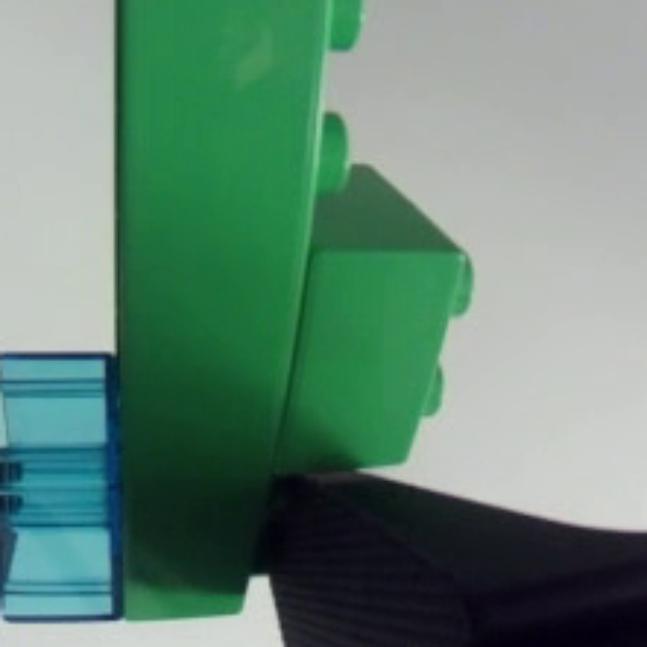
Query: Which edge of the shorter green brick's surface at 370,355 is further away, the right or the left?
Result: The right edge
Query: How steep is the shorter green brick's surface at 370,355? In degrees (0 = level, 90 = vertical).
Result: 68°
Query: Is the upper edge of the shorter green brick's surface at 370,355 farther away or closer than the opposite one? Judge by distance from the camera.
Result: Closer
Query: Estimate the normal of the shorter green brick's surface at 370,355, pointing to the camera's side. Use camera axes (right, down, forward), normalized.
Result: [0.25, 0.50, -0.83]
